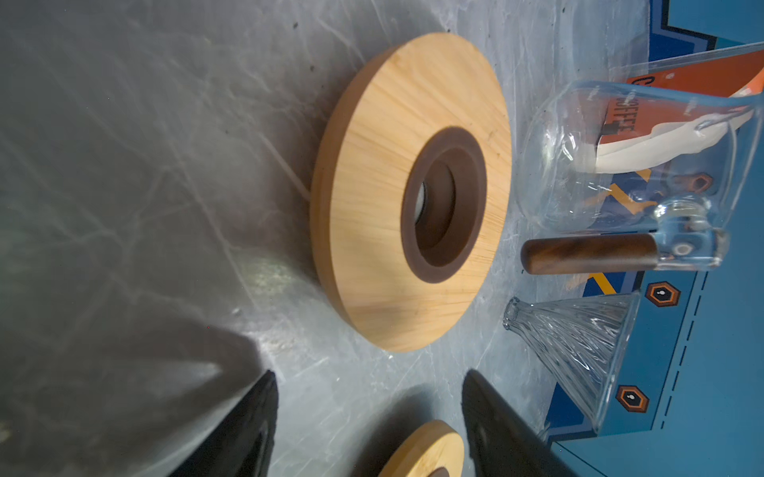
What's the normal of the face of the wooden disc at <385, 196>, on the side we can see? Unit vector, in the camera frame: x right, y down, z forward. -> x=0.69, y=0.22, z=-0.69
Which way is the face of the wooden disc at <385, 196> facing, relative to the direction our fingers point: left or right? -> right
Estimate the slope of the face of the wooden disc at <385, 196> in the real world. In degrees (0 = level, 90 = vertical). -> 1°
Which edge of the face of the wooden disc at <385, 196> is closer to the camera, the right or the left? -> left
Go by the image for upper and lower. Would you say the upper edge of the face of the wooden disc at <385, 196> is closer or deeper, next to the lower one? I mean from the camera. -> closer
